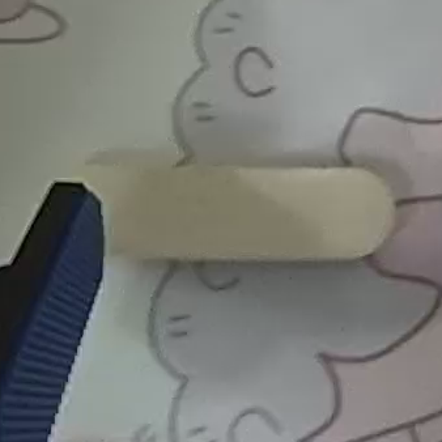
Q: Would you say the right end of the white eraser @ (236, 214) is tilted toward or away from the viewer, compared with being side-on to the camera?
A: toward
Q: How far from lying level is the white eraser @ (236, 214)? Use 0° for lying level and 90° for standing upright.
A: 5 deg
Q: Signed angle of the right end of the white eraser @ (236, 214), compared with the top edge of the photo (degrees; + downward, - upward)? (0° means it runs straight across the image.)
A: 2
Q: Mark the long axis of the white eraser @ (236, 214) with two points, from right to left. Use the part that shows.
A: (394, 217) and (79, 205)
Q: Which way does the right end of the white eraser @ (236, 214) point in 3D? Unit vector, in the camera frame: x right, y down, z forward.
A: (0.99, 0.04, -0.16)
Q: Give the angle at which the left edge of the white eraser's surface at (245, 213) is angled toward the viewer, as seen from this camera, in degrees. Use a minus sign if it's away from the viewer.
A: -8
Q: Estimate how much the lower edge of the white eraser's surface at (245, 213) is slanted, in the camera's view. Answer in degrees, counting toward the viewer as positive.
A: 0
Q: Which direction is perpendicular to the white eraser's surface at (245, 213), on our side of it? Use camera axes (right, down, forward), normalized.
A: (-0.16, 0.01, -0.99)
